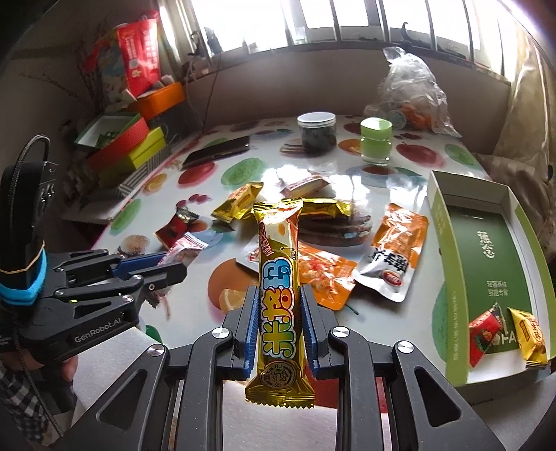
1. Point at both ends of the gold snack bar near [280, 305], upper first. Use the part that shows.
[277, 200] and [282, 408]
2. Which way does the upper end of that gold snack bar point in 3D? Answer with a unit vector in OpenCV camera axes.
(-0.02, -0.83, 0.55)
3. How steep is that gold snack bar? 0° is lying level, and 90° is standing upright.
12 degrees
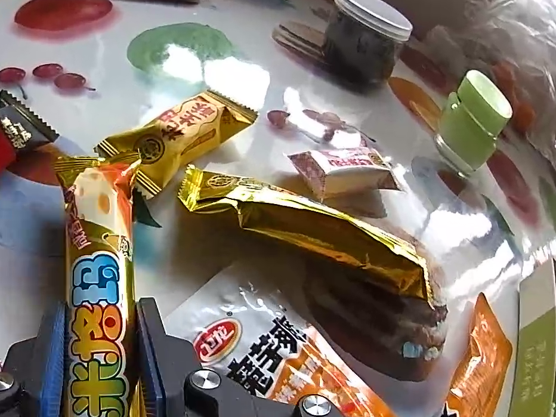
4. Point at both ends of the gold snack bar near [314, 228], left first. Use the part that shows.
[183, 177] and [439, 286]
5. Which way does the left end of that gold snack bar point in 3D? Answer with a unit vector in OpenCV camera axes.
(-0.92, -0.35, -0.16)
